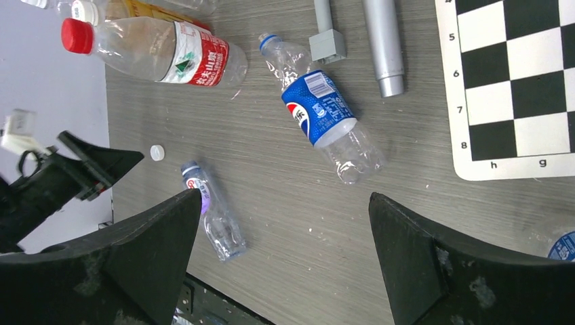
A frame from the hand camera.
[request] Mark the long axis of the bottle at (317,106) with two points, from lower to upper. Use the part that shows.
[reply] (365,177) and (265,31)
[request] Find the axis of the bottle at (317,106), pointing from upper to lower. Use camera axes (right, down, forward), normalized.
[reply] x=0.48, y=0.81, z=-0.34
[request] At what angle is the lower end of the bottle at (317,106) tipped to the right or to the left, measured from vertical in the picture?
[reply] 34° right
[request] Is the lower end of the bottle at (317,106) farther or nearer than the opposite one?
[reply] Nearer
